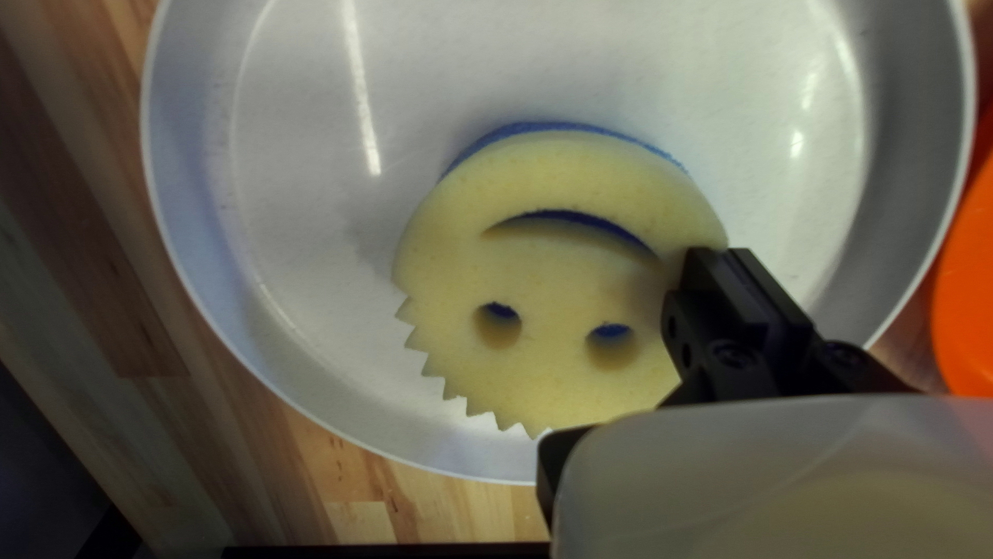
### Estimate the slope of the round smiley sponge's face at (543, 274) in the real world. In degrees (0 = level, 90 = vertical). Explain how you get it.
Normal (right, down, forward): [-0.10, 0.47, -0.88]
Up: [-0.02, 0.57, -0.82]
Result: 8°

